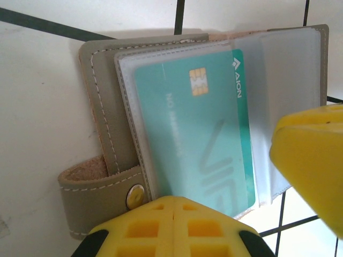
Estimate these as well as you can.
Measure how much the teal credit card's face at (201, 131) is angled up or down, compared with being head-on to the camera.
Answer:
10 deg down
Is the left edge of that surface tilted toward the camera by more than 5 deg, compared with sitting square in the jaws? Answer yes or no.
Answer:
yes
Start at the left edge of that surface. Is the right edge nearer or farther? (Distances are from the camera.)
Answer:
farther
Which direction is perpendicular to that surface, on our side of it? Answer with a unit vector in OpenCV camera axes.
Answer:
[0.48, 0.12, -0.87]
